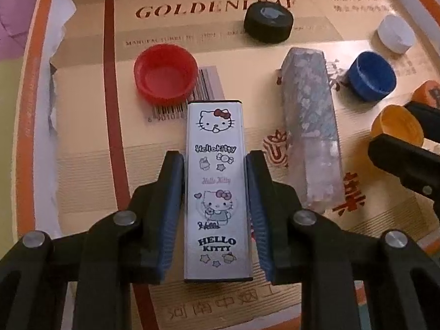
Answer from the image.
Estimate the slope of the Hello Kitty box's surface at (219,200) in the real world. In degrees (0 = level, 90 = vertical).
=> 4°
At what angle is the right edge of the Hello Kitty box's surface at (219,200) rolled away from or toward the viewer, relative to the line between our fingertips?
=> 5° away
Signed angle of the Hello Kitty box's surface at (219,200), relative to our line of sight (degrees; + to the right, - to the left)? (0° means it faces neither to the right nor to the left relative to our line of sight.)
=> 7
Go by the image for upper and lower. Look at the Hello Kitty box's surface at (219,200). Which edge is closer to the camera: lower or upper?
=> lower
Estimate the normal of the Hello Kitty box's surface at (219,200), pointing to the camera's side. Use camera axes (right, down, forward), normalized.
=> (0.11, -0.29, -0.95)
